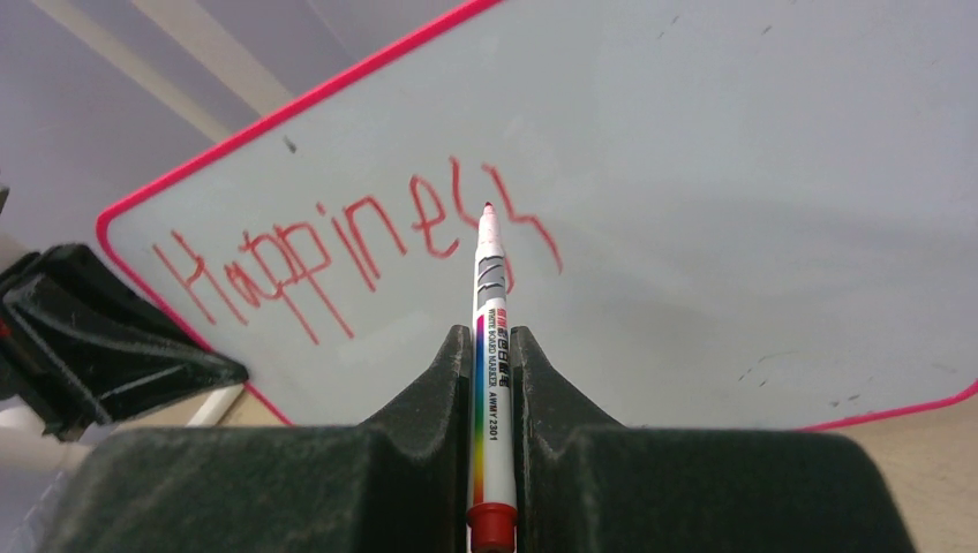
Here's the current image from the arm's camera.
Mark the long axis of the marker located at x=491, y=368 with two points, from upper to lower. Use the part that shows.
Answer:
x=488, y=203 and x=495, y=552
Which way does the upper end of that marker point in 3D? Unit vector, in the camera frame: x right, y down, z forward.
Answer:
x=-0.01, y=-0.56, z=0.83
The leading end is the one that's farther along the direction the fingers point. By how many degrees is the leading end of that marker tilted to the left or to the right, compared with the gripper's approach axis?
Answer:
left by 1 deg
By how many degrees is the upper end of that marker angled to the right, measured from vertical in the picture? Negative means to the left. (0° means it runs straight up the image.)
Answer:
-1
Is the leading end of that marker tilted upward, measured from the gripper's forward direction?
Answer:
no
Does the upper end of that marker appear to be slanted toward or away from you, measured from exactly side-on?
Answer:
away
